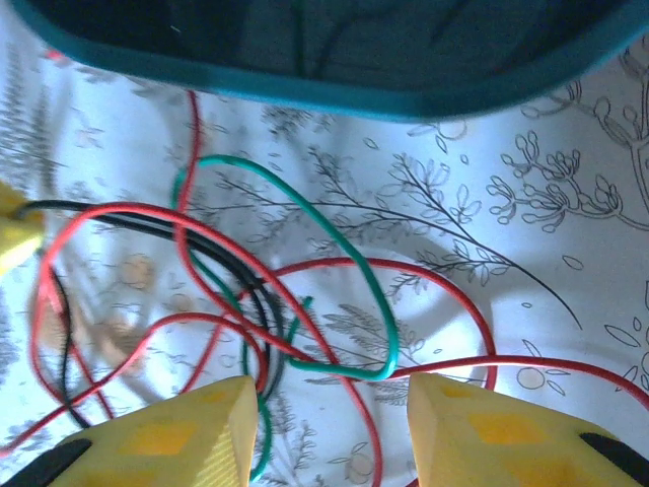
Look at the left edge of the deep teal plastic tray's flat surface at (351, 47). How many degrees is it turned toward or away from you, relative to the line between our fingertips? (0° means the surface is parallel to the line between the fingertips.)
18° away from me
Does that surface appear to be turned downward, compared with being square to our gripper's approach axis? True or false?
false
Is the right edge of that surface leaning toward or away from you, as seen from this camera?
toward me
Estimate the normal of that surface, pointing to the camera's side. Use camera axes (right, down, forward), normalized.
[-0.31, 0.12, -0.94]
